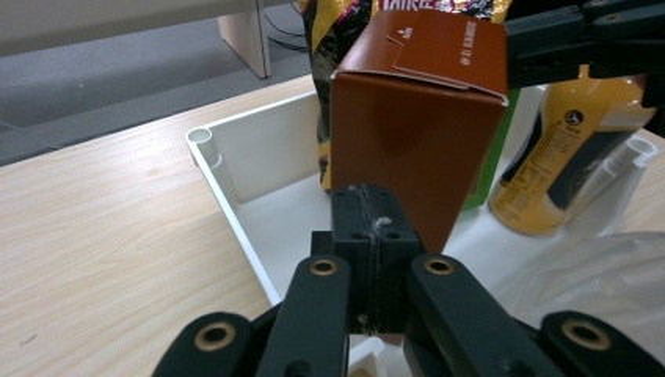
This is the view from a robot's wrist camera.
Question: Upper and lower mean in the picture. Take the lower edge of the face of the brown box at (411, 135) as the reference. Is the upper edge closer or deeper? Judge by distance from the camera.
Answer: closer

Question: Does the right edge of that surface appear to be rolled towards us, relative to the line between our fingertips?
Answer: yes

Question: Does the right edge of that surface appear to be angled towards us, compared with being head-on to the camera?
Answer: yes

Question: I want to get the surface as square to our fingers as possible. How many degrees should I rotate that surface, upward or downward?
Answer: turn it up by 33 degrees

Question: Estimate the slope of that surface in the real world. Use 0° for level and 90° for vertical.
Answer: 85 degrees

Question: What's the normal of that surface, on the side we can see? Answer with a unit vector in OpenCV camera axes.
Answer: [-0.34, 0.73, -0.59]

